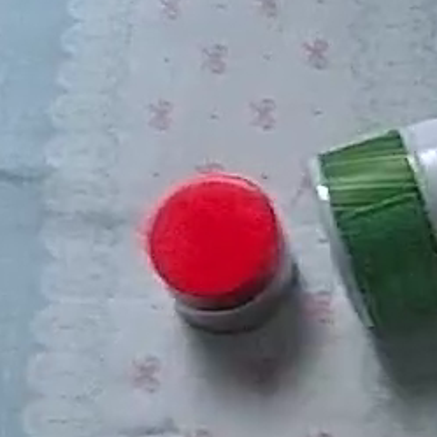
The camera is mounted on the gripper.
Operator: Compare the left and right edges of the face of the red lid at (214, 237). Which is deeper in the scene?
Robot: the left edge
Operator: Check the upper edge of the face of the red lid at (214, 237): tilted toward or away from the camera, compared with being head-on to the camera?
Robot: away from the camera
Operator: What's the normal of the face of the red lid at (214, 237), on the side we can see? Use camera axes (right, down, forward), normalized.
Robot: (-0.25, -0.36, -0.90)
